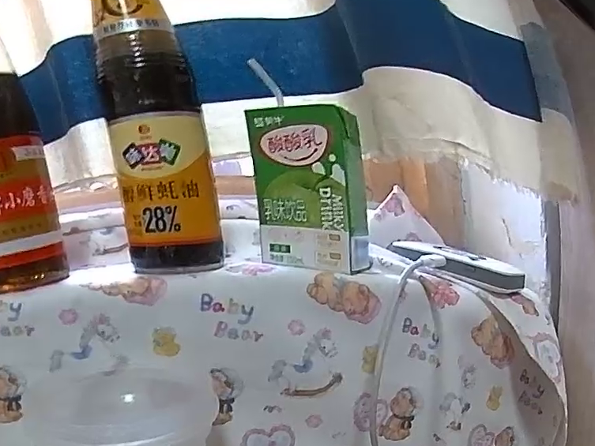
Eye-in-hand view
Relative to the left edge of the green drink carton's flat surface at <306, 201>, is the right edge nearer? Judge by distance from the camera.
Yes
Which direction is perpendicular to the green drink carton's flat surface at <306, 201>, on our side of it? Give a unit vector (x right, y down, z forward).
[-0.42, 0.02, -0.91]
